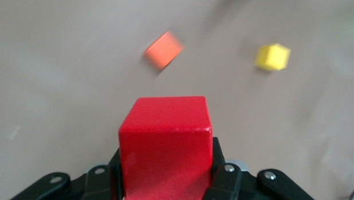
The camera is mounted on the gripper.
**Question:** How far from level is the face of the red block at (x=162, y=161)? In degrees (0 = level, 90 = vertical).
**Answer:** 25 degrees

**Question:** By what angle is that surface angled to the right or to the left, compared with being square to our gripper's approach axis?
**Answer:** to the left by 1 degree

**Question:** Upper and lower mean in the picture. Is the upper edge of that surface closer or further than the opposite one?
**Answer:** closer

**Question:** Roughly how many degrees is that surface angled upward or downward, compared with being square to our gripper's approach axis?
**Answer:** downward by 3 degrees

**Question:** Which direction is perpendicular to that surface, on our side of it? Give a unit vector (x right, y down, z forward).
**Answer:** x=-0.06, y=0.30, z=-0.95

